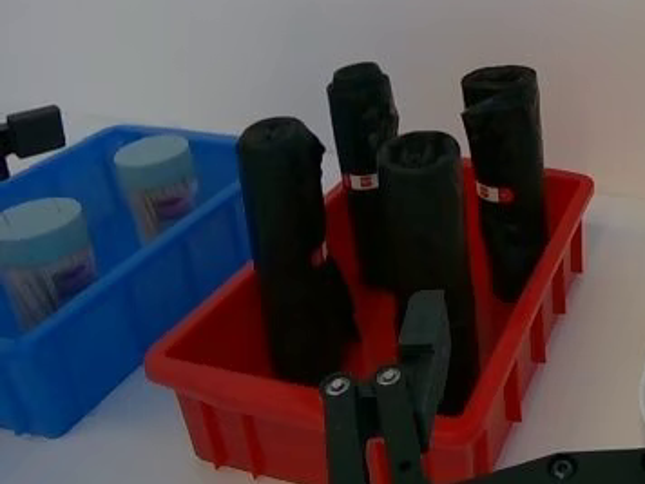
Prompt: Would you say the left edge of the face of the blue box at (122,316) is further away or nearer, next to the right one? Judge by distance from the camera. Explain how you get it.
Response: Normal (right, down, forward): x=0.86, y=0.24, z=-0.46
Result: Nearer.

